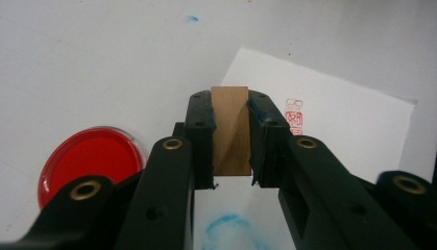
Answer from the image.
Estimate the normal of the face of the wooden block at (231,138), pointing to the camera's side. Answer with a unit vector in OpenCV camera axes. [0.05, 0.03, -1.00]
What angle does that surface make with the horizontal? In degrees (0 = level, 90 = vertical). 23 deg.
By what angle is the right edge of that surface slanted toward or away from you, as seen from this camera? 6 deg away.
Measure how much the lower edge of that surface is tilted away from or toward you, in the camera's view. 5 deg away.
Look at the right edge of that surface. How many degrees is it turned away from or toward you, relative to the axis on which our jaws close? 2 deg away.
